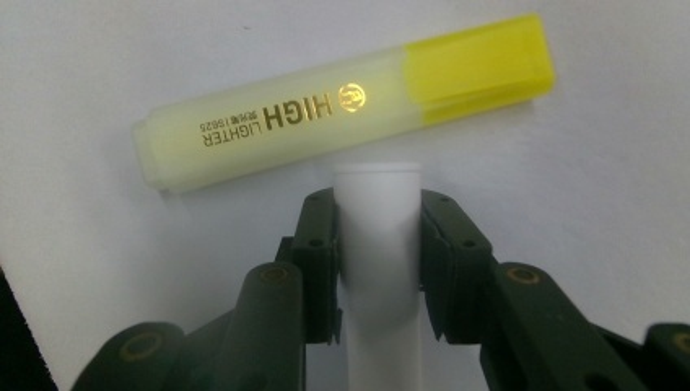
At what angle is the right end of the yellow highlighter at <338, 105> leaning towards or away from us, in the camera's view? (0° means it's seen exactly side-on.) 4° away from us
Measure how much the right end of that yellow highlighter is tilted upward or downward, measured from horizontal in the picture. 15° upward
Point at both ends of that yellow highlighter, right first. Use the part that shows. <551, 50> and <137, 159>
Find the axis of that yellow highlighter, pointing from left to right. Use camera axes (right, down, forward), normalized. x=0.97, y=-0.26, z=0.01
